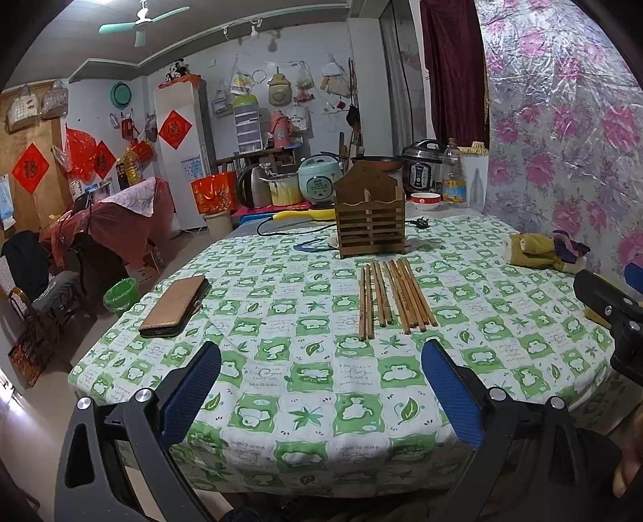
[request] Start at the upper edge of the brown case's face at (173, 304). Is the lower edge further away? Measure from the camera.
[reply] No.
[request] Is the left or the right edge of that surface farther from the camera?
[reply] The left edge.
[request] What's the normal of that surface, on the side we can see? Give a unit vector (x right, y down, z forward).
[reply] [-0.11, -0.91, -0.40]
